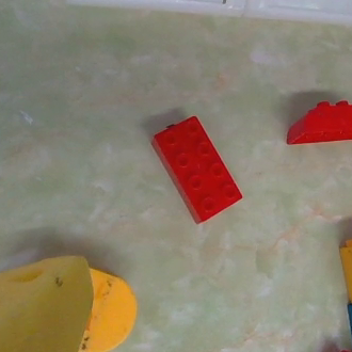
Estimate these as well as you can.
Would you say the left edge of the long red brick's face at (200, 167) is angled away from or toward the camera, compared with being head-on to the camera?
Toward.
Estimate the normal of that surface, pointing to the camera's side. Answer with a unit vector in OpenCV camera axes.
(0.11, -0.14, -0.98)
